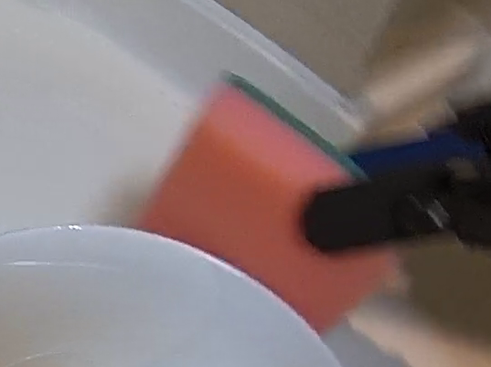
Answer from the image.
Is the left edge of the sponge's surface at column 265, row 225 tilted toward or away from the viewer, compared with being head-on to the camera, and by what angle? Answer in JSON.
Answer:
{"direction": "away", "degrees": 4}
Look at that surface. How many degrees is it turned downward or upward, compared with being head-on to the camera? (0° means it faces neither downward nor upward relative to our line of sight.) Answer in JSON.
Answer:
{"direction": "down", "degrees": 17}
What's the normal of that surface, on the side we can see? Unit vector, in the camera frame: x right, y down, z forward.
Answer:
x=-0.09, y=0.23, z=-0.97
